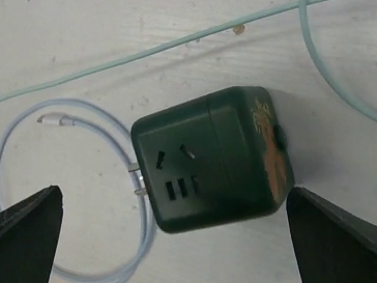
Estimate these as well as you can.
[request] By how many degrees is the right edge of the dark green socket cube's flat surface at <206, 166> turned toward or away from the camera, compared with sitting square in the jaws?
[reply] 24 deg toward
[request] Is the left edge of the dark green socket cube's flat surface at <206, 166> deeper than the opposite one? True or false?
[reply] true
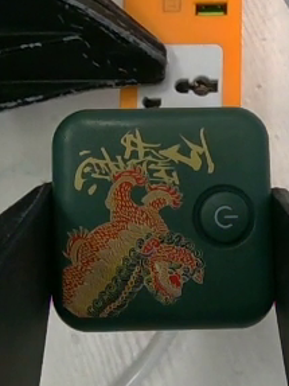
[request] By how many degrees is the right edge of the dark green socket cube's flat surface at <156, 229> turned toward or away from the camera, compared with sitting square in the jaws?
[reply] 0 deg
